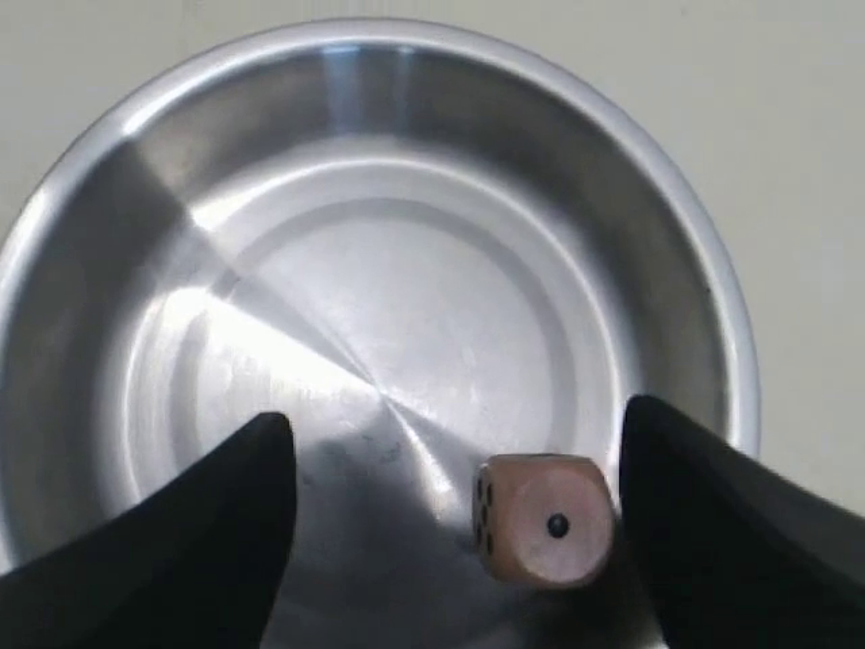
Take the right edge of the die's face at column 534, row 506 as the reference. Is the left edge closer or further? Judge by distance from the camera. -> Closer
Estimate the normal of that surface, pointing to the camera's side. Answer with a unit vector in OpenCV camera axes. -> (0.15, -0.16, -0.98)
